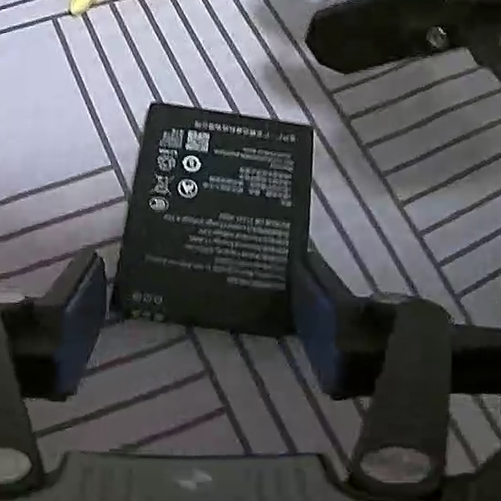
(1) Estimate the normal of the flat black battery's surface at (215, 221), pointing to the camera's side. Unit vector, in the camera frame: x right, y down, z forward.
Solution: [0.13, -0.39, -0.91]
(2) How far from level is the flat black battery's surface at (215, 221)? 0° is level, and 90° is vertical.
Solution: 1°
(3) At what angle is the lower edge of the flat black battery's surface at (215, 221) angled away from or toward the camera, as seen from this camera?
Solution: toward the camera by 25°
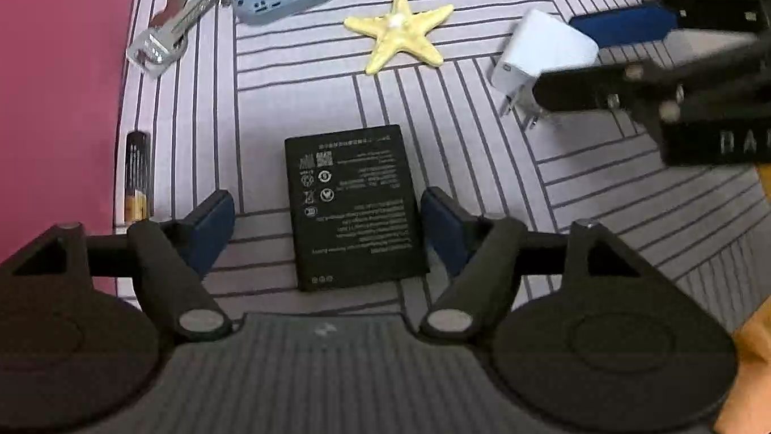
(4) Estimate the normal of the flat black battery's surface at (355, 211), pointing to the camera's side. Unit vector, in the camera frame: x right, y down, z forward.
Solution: [0.08, -0.24, -0.97]
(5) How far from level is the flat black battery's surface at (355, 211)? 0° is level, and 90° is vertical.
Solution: 2°
